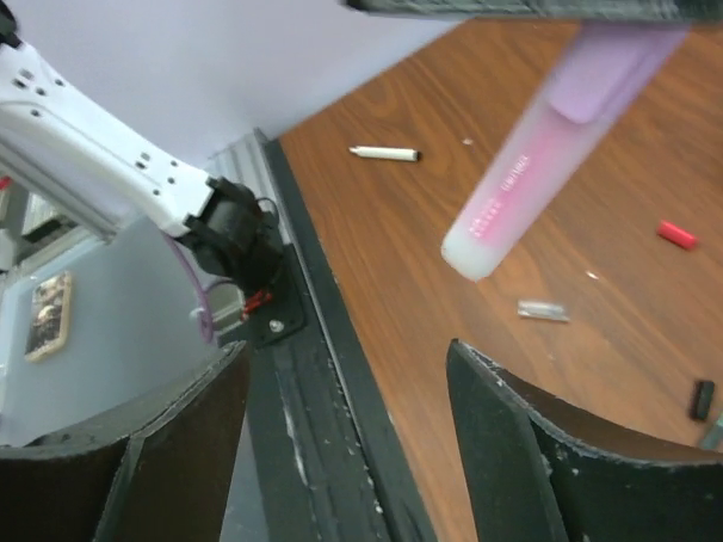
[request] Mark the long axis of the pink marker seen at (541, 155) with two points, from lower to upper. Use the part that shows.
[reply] (457, 271) and (649, 5)
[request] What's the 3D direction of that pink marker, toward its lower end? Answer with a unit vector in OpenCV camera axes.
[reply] (-0.30, 0.62, 0.73)
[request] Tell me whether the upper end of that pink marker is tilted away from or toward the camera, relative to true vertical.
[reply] away
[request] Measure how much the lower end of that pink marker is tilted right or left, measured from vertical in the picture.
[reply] left by 36°
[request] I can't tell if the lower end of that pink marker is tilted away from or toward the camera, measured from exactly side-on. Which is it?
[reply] away
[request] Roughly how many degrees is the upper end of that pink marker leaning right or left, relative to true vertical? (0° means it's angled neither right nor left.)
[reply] right by 39°
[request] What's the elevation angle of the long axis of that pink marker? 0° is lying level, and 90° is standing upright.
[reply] 50°
